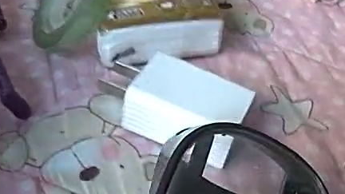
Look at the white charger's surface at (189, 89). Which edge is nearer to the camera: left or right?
Left.
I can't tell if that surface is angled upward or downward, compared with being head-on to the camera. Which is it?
Up.
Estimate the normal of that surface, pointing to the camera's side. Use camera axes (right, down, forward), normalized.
[0.17, -0.70, -0.70]
